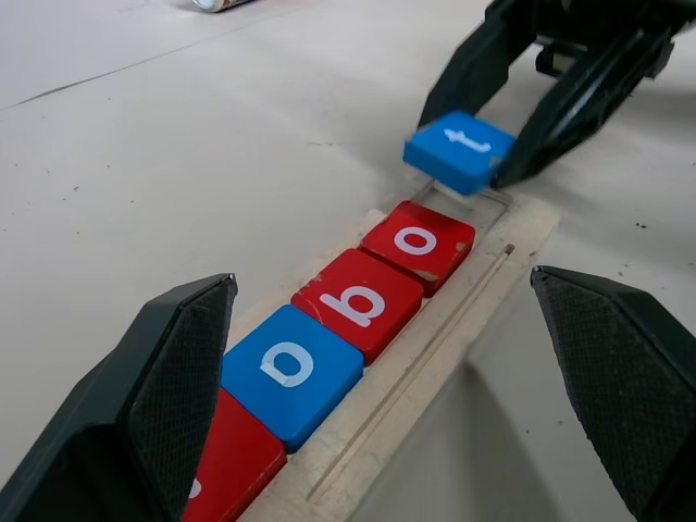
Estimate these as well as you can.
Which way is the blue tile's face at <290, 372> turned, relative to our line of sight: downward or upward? Upward
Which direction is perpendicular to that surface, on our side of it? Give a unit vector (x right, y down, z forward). x=-0.02, y=-0.70, z=-0.72
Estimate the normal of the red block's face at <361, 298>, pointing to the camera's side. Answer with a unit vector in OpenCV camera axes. x=-0.01, y=-0.72, z=-0.69
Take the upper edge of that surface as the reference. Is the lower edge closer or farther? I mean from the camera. Closer
